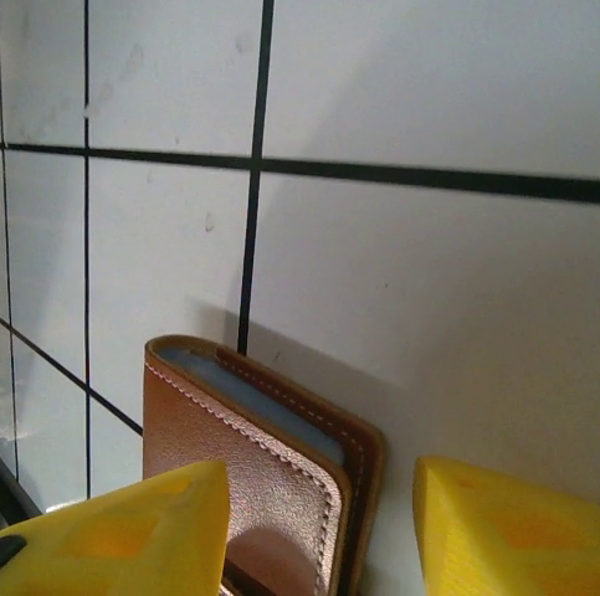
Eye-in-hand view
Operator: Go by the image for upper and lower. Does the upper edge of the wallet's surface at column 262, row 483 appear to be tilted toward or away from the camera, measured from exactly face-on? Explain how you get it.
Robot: Normal (right, down, forward): x=-0.67, y=0.15, z=-0.73
Result: Toward.
